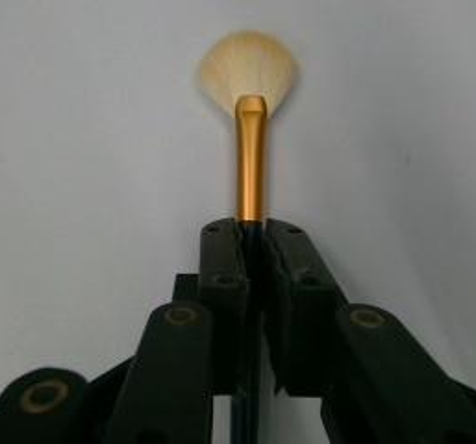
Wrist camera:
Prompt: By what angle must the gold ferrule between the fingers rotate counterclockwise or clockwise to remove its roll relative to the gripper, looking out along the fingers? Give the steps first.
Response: Ends: upper (251, 97); lower (249, 221)
Axis, lower to upper (right, down, forward): (0.02, -1.00, 0.04)
Fingers: (-0.07, -0.31, 0.95)
Result: Turn it CCW by 1 degree

